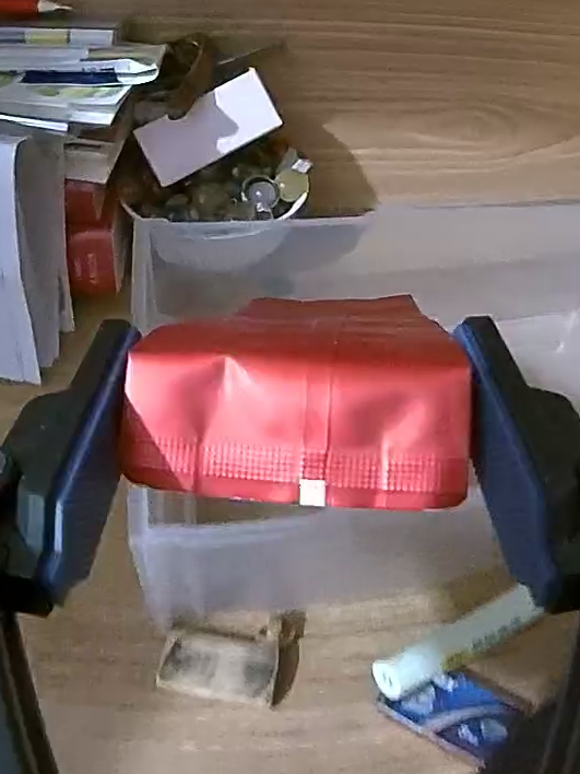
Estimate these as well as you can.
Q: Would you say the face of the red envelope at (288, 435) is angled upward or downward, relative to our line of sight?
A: Down.
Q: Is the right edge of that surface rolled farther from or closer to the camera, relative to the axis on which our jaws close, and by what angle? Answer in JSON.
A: {"direction": "closer", "degrees": 4}
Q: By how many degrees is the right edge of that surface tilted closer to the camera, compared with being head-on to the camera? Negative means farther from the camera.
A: 5
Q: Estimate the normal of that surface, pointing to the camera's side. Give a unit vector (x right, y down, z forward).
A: [-0.08, 0.07, -0.99]
